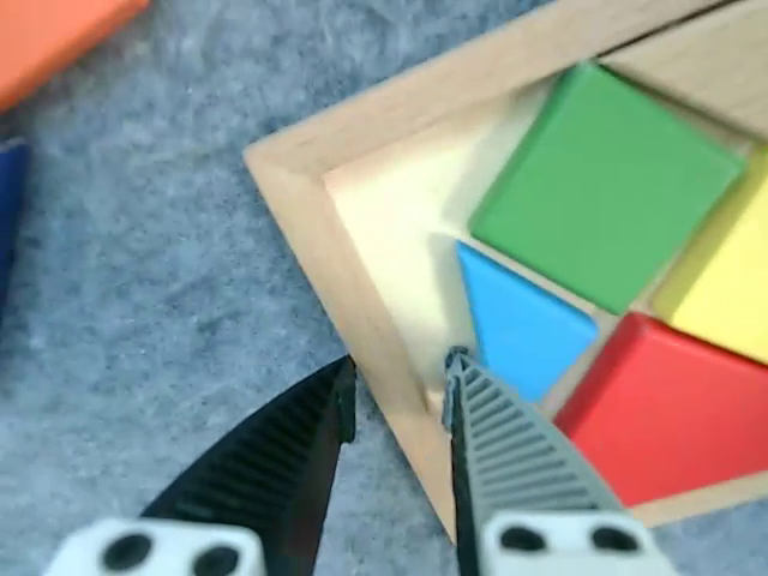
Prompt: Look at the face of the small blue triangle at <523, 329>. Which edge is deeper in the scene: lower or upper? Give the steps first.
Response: Normal (right, down, forward): [-0.05, 0.47, -0.88]
Result: The lower edge

